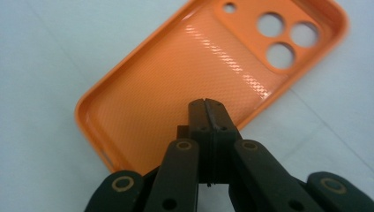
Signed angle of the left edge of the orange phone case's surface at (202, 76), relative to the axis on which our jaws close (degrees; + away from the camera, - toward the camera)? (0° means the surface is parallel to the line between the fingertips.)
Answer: 6
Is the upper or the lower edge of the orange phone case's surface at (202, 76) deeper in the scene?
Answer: the upper edge
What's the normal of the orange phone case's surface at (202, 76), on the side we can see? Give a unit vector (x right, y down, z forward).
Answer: x=-0.09, y=-0.12, z=-0.99
